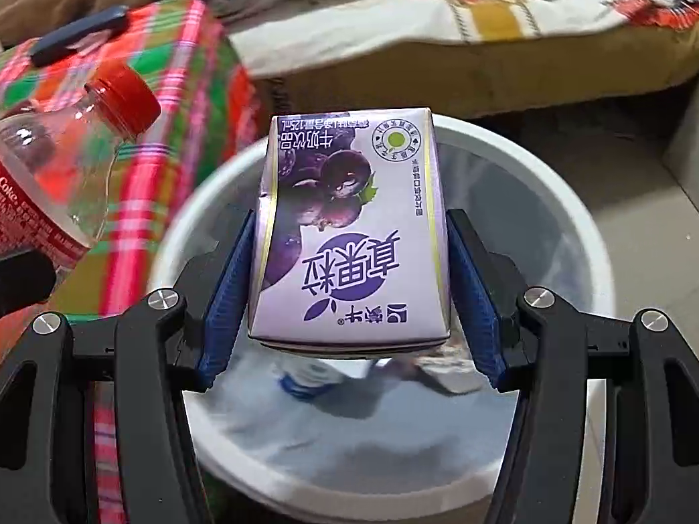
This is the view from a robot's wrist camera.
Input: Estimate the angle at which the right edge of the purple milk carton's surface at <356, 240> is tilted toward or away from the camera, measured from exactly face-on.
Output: 7° toward
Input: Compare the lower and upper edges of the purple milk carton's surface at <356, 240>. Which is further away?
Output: Upper
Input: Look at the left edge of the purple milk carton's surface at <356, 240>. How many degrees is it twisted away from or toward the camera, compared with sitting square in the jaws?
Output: 8° away
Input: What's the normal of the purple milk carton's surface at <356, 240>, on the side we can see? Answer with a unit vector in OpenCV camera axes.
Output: (-0.13, -0.31, -0.94)
